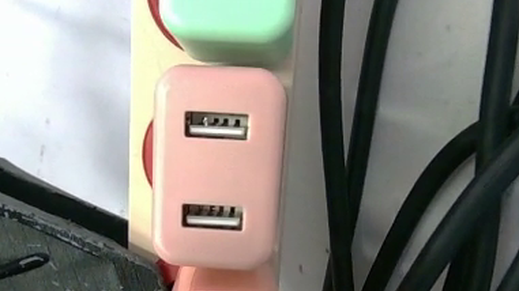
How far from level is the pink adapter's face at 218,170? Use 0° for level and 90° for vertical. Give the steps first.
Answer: Normal (right, down, forward): x=0.02, y=0.04, z=-1.00
Up: x=-0.67, y=0.01, z=-0.74
Result: 43°
